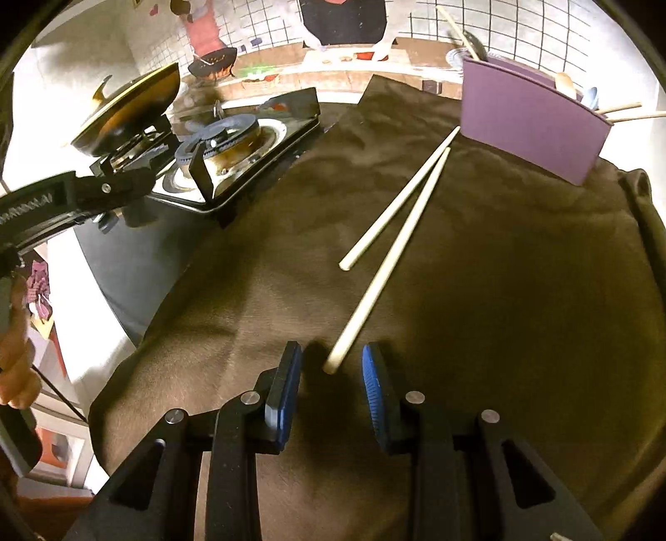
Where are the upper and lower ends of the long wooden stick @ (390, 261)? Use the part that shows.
(448, 147) and (326, 372)
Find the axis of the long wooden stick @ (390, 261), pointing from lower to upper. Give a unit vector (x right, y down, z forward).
(0.51, -0.75, 0.42)
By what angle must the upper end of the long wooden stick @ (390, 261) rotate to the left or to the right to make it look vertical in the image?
turn it 28° left
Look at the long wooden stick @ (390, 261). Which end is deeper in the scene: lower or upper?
upper
